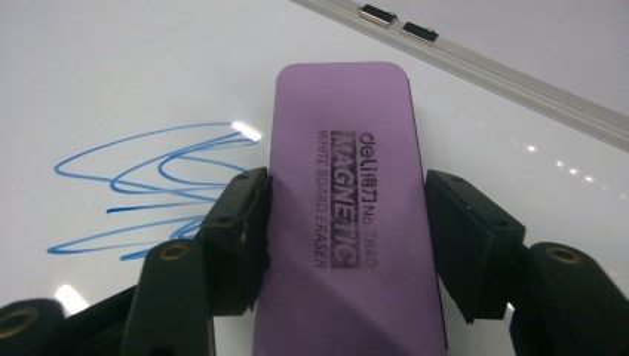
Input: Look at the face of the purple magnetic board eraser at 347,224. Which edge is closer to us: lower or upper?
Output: lower
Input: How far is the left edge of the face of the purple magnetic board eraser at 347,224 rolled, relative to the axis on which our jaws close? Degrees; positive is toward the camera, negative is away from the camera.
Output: -3
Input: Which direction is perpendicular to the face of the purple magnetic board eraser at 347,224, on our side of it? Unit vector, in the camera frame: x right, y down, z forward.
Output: (-0.04, -0.37, -0.93)
